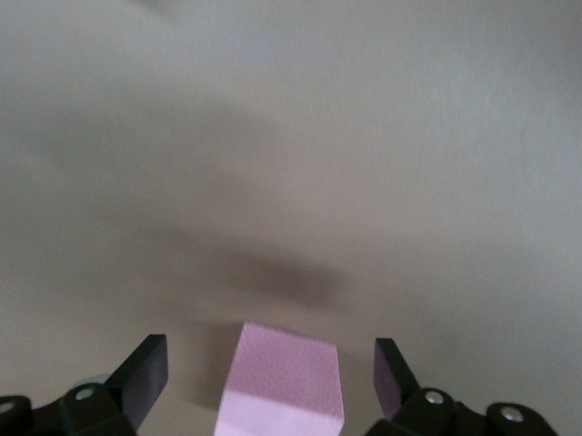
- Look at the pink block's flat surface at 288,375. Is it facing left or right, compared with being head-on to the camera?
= right
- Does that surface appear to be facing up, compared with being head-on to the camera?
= yes
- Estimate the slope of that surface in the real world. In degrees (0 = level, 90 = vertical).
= 89°
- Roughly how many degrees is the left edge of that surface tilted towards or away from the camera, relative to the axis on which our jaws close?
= 11° towards the camera
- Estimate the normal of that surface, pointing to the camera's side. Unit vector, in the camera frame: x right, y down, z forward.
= x=0.17, y=-0.94, z=-0.30
